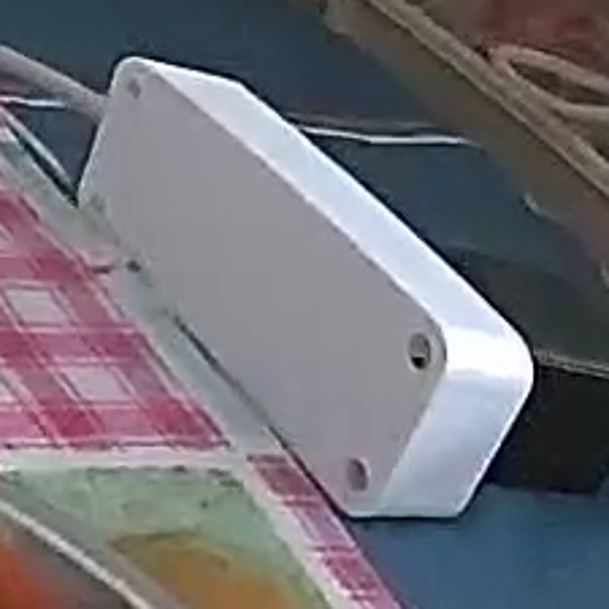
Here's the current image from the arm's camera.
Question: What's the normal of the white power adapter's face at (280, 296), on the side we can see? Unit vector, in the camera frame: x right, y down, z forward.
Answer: [-0.70, -0.07, -0.71]

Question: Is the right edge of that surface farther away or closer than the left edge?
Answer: Closer

